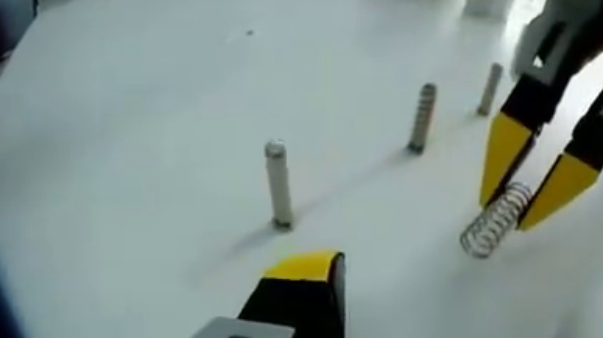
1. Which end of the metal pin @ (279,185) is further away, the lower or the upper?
the lower end
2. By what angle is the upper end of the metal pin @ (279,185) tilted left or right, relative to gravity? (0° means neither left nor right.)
right by 1 degree
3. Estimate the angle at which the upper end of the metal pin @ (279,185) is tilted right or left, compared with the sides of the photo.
left by 7 degrees
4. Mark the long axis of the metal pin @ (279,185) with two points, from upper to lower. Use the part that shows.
(275,140) and (285,230)
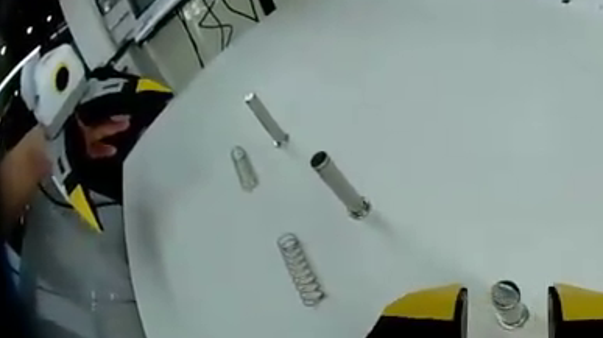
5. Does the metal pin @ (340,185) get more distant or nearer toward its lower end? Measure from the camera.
more distant
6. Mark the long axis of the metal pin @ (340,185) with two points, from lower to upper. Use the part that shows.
(366,215) and (315,155)
